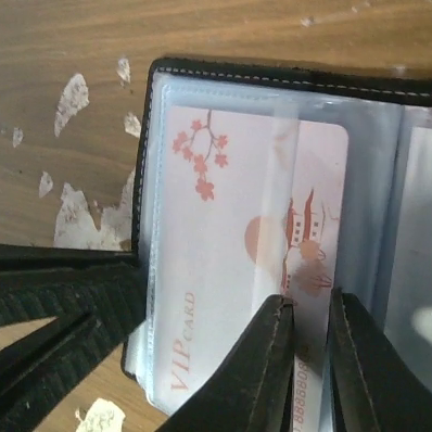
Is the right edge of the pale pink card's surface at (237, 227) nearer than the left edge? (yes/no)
Yes
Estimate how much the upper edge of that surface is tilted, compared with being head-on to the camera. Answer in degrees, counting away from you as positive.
-10
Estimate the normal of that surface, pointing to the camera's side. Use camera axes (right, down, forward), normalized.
x=-0.69, y=0.11, z=-0.71
